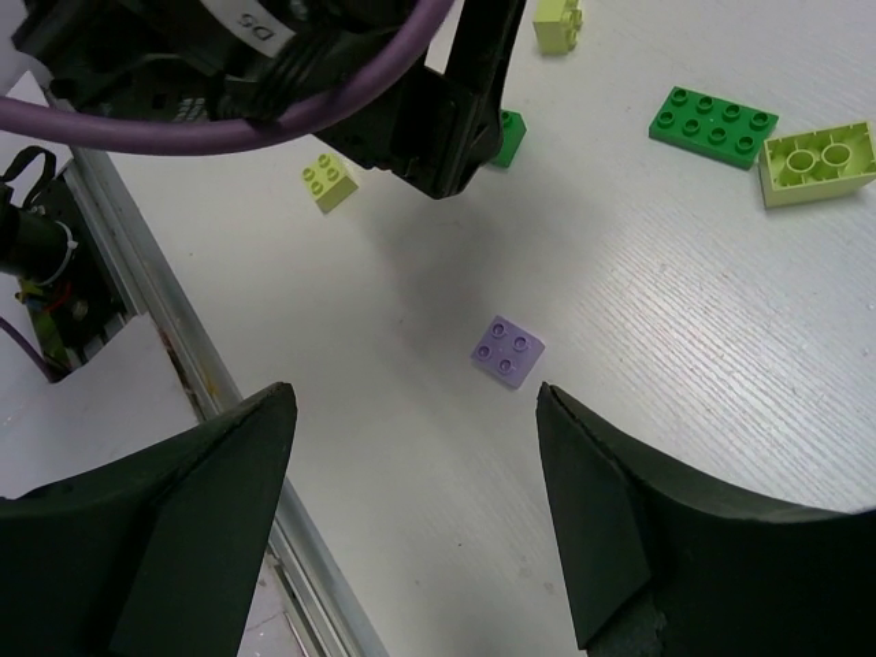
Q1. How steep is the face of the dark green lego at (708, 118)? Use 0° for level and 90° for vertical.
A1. 2 degrees

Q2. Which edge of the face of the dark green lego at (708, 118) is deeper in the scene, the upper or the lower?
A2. upper

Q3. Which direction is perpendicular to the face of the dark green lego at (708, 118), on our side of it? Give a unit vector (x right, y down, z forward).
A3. (-0.41, -0.23, -0.88)

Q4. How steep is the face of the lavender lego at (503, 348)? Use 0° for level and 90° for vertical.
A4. 3 degrees

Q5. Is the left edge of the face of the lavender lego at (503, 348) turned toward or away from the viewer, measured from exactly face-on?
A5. away

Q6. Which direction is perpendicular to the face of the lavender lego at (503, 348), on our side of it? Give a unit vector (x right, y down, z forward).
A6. (-0.41, -0.24, -0.88)

